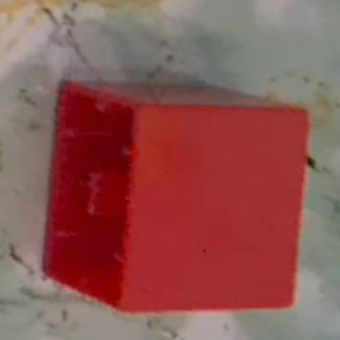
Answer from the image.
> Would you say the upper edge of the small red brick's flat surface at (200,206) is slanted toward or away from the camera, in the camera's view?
toward
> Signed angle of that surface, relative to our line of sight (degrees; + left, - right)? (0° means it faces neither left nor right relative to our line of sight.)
-52
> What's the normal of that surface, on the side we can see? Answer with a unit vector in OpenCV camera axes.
(0.76, 0.21, -0.61)
